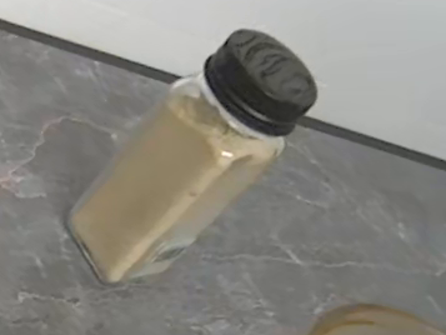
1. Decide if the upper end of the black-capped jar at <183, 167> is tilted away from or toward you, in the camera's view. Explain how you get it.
Ends: upper <292, 51>; lower <89, 268>
Axis, lower to upper (right, down, forward): [0.63, -0.65, -0.43]
Result: toward
